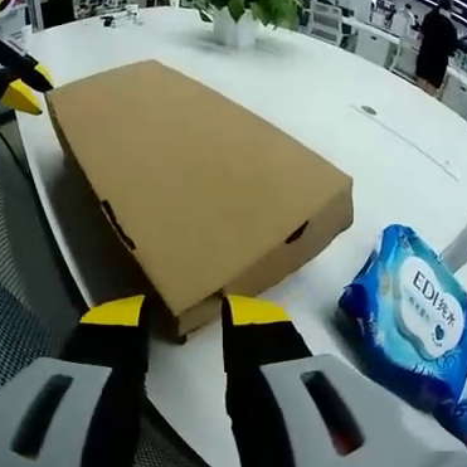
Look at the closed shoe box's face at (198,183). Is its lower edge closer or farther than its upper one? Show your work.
Normal (right, down, forward): x=0.11, y=-0.57, z=-0.81
Result: Closer
